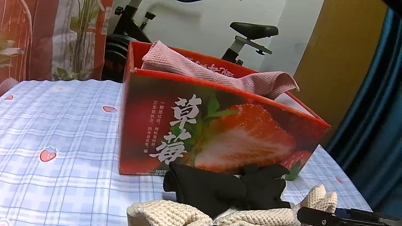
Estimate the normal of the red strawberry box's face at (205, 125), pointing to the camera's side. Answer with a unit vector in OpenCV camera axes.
(0.28, 0.46, -0.84)
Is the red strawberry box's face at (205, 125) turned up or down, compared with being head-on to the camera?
down
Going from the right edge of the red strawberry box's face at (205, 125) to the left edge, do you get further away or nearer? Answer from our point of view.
nearer
